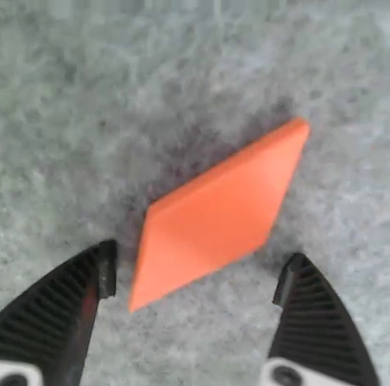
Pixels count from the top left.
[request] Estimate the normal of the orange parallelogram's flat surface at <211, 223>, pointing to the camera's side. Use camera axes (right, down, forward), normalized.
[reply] (0.10, 0.49, -0.87)
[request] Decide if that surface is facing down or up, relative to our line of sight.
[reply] Down
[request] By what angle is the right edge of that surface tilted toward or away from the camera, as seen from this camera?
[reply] 9° away
